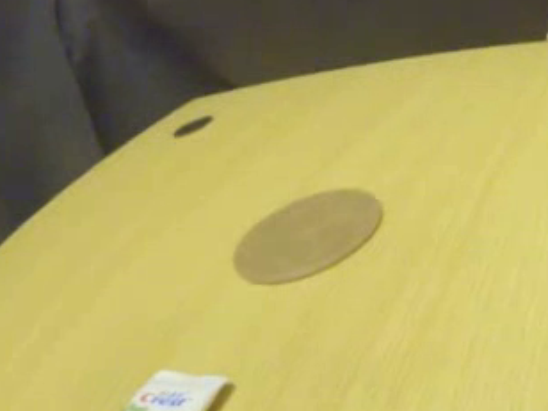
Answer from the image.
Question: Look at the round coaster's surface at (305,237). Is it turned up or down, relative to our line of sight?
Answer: up

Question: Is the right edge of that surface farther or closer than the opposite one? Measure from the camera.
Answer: closer

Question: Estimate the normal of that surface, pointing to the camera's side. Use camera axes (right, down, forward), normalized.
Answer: (-0.41, -0.83, -0.38)

